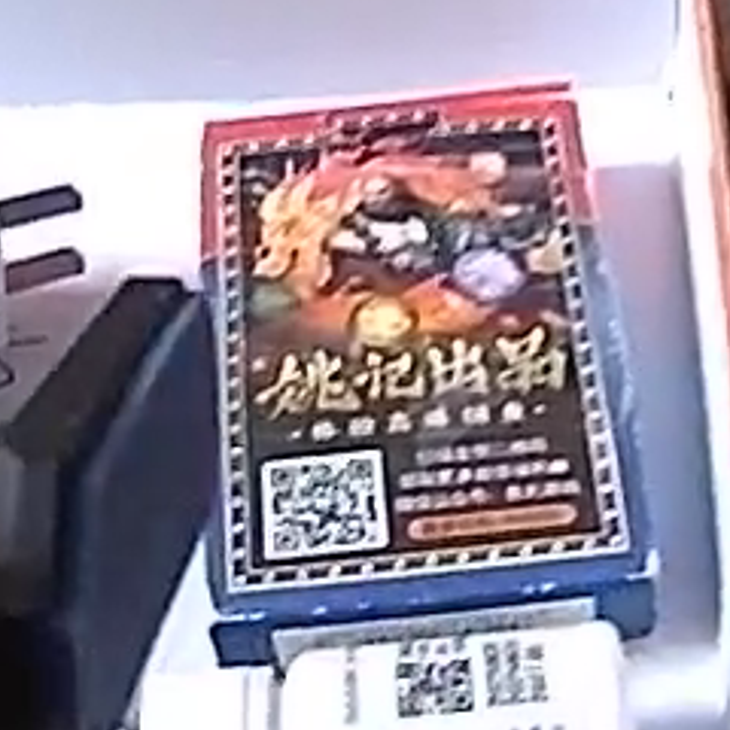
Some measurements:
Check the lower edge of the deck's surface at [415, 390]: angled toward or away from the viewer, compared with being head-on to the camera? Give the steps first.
Normal (right, down, forward): x=-0.09, y=-0.61, z=-0.79
Result: Toward.

